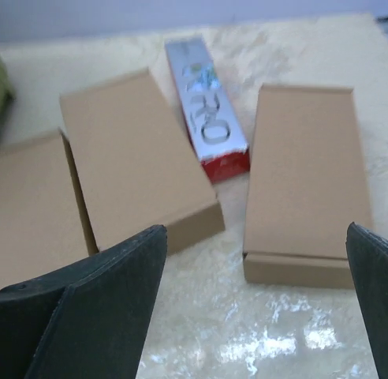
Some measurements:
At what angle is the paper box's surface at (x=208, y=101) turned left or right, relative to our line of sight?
7° left

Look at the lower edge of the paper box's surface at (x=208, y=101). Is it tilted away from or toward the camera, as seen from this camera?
toward

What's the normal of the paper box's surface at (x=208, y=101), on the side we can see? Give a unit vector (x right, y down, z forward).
[-0.13, -0.57, -0.81]

